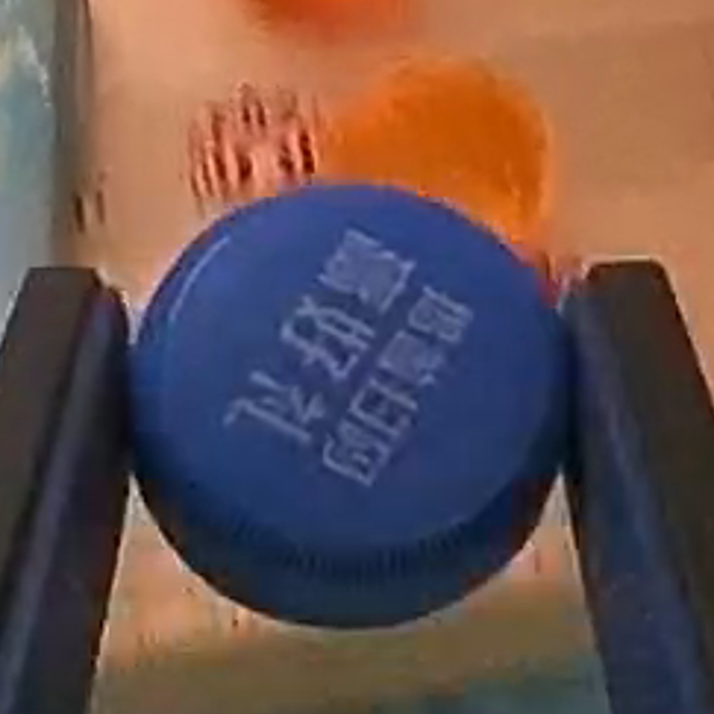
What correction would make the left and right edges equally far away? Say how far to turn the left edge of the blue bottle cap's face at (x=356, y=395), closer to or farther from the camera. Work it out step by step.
Normal (right, down, forward): x=0.05, y=-0.39, z=-0.92
Result: Turn it 3 deg farther from the camera
